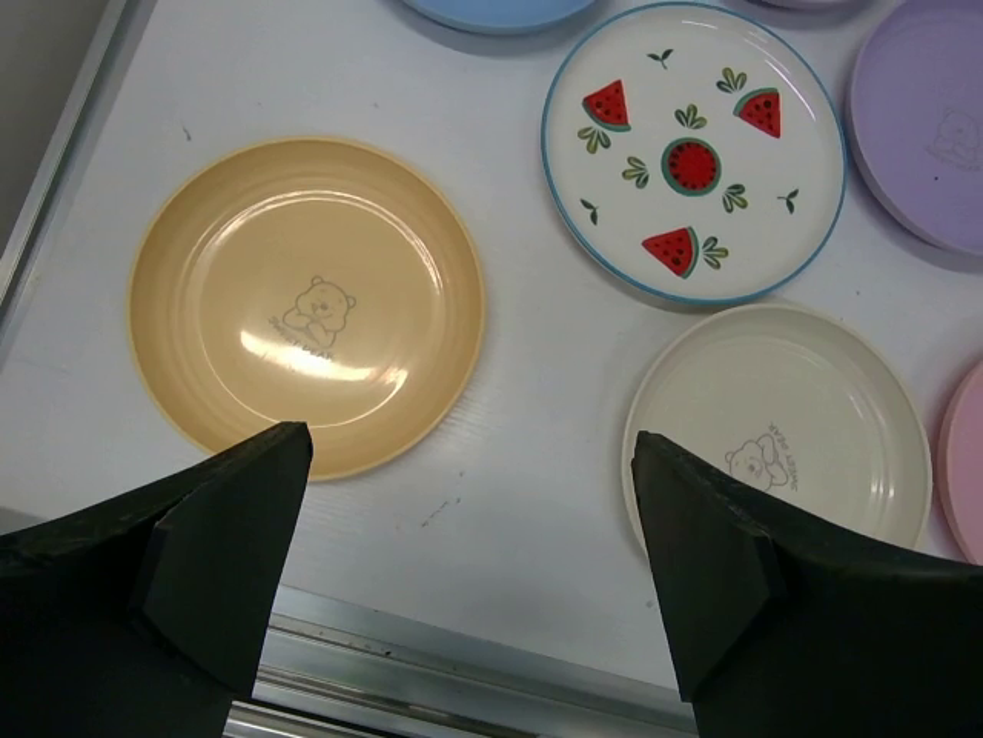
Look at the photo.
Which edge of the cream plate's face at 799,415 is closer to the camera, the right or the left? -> Left
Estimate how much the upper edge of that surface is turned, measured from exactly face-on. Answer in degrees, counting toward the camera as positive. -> -4
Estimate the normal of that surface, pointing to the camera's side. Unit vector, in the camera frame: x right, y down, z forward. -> x=0.10, y=-0.13, z=-0.99
